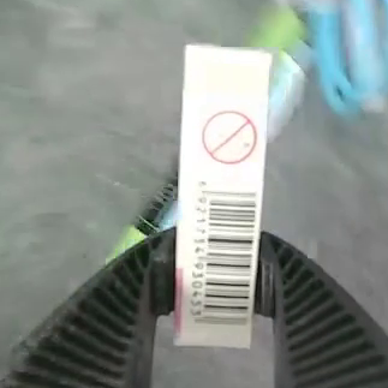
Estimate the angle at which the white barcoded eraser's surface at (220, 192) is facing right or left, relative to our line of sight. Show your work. Normal (right, down, forward): x=-0.11, y=0.24, z=-0.97
Result: 3 degrees left
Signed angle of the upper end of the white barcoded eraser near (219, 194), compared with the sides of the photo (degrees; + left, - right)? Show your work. Ends: upper (231, 46); lower (207, 347)
Result: -4
